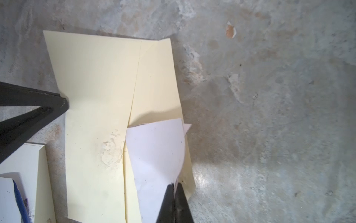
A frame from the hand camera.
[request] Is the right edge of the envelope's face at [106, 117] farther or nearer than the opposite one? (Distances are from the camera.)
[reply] Nearer.
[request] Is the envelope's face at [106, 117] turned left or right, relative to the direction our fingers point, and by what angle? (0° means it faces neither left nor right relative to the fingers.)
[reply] Left by 14 deg.
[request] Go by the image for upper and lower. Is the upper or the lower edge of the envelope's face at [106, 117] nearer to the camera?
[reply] Upper.
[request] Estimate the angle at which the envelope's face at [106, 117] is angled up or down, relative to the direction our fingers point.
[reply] Up by 19 deg.
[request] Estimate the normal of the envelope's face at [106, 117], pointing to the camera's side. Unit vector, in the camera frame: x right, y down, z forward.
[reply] (-0.18, 0.07, -0.98)
